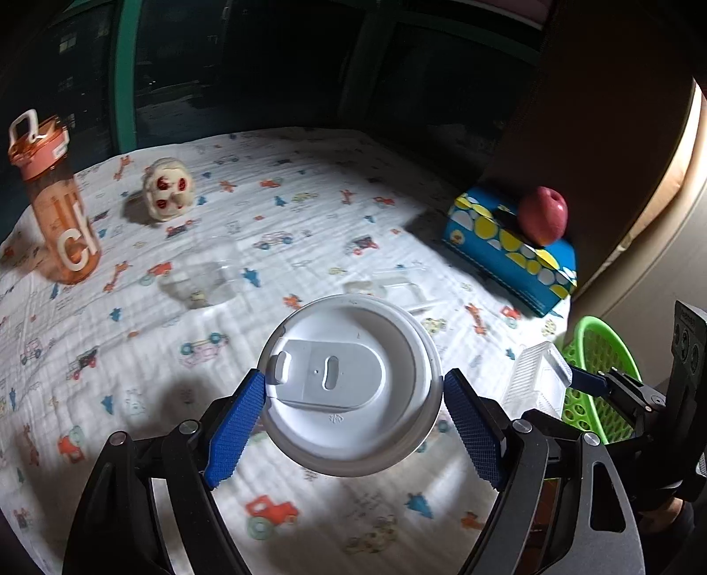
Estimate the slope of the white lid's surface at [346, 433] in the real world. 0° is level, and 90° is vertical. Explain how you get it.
Normal (right, down, forward): x=-0.05, y=-0.46, z=-0.89
Up: x=0.22, y=-0.65, z=-0.73
Result: 21 degrees
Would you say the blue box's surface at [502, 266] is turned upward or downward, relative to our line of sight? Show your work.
Normal (right, down, forward): x=-0.64, y=0.56, z=-0.52
Result: downward
